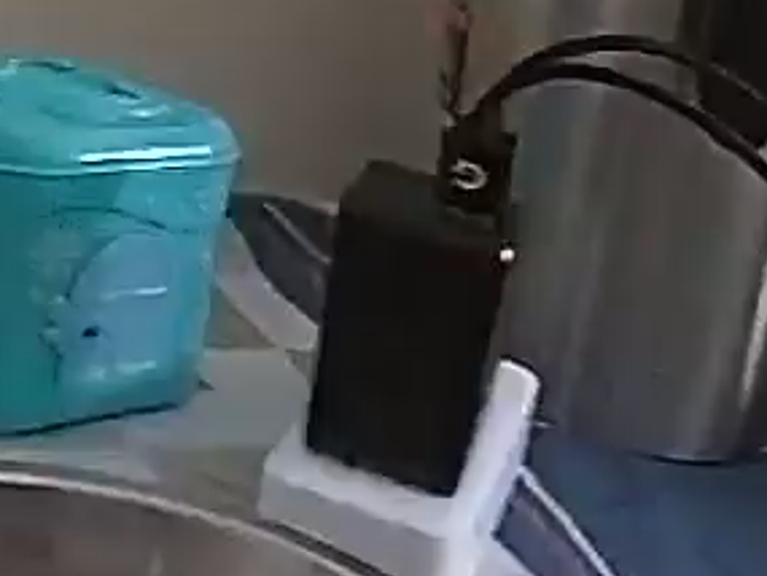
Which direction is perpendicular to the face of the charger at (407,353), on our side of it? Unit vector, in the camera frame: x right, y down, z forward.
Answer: (-0.21, 0.32, -0.92)
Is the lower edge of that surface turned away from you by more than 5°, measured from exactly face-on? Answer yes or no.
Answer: Yes.
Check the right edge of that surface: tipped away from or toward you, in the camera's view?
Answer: Toward.
